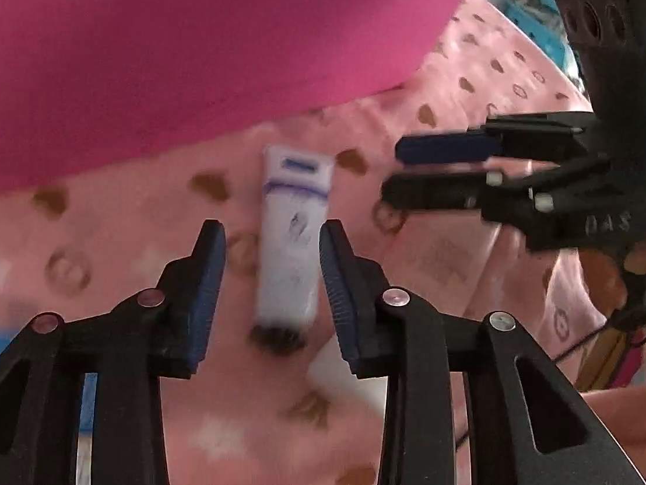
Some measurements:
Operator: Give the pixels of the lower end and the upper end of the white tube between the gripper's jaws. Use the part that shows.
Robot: x=285, y=354 and x=292, y=146
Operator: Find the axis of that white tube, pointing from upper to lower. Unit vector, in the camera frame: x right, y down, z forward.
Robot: [0.01, 0.94, -0.33]
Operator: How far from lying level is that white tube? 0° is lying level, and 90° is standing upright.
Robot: 3°.
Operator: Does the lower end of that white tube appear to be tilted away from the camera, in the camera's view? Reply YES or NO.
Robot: NO
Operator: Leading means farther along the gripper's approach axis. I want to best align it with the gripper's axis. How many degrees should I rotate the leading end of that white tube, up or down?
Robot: Turn it 39° down.
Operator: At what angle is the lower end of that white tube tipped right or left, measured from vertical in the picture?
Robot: 2° left.
